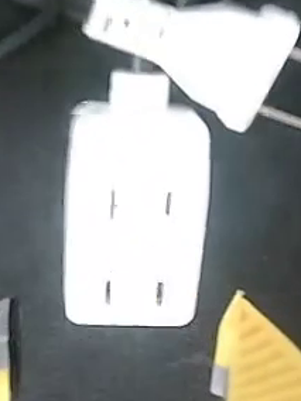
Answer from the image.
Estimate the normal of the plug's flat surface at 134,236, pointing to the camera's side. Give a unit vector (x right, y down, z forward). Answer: (0.14, 0.35, -0.93)
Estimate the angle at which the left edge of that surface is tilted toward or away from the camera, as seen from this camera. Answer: Toward the camera by 7°.
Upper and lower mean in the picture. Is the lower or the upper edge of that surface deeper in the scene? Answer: The lower edge.
